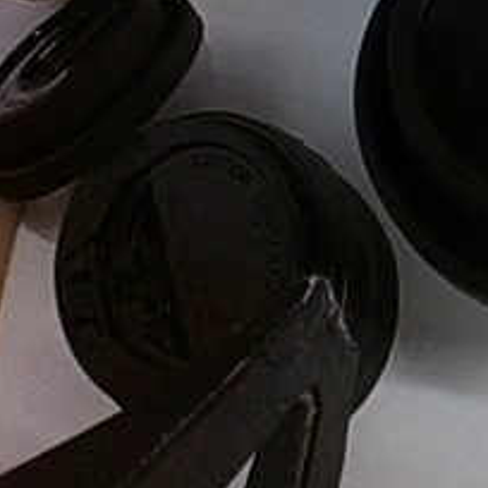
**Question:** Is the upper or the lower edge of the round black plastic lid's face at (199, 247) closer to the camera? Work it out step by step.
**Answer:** Normal (right, down, forward): x=-0.52, y=-0.22, z=-0.83
Result: lower

